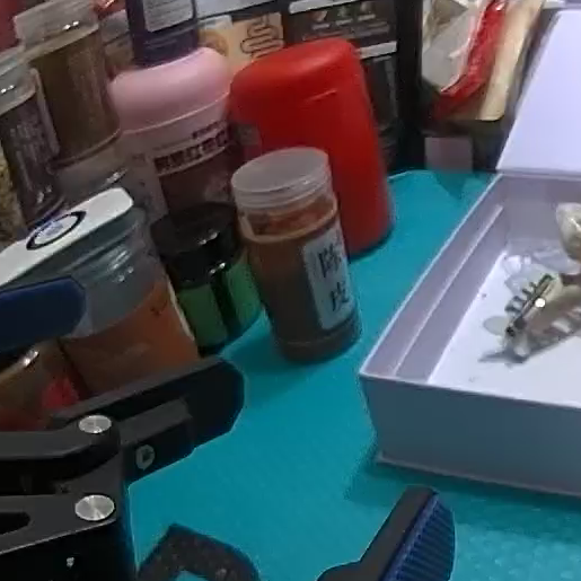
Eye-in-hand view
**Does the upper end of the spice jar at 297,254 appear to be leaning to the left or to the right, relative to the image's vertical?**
left

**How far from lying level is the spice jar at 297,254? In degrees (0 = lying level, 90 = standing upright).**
86°

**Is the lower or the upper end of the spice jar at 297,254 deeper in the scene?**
lower

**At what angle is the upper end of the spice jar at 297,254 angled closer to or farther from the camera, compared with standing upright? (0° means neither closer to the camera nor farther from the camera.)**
3° farther

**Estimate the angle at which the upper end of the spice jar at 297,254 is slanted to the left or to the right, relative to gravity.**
2° right

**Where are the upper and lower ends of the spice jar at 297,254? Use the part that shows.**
275,151 and 324,357

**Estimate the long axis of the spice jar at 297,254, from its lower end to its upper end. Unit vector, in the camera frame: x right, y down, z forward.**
x=-0.24, y=-0.86, z=-0.45

